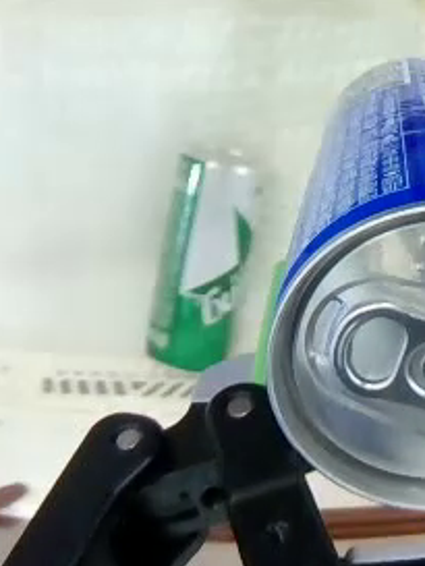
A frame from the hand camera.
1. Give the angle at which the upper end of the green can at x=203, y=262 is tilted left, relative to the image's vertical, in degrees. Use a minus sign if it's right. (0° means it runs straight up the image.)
-13
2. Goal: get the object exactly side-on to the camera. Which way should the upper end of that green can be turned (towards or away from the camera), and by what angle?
Turn it away from the camera by 16°.
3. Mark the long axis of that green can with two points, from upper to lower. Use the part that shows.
x=227, y=156 and x=180, y=368
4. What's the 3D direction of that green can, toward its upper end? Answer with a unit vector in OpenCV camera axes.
[0.22, -0.93, -0.29]
